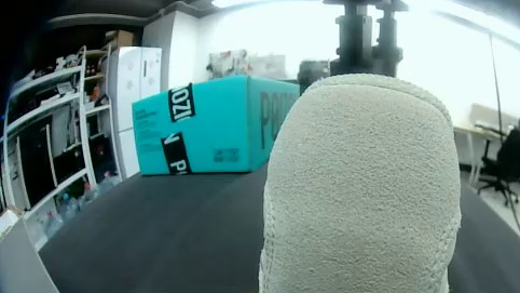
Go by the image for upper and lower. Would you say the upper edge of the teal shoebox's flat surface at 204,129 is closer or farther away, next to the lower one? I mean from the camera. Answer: Closer.
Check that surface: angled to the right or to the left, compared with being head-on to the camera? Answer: Left.
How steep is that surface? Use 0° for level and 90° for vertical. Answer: 89°.
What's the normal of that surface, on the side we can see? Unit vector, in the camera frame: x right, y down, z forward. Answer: (-0.32, 0.23, -0.92)
